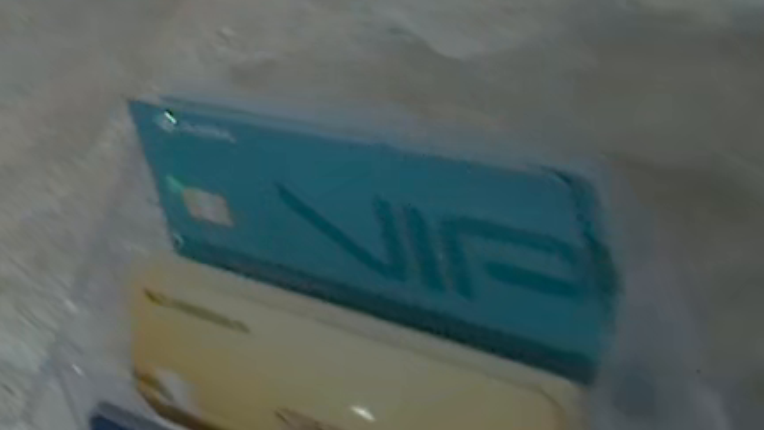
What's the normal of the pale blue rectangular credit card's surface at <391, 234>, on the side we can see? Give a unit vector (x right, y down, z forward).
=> (-0.50, 0.49, -0.71)
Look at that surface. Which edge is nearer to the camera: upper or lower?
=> Upper
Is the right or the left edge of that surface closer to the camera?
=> Right
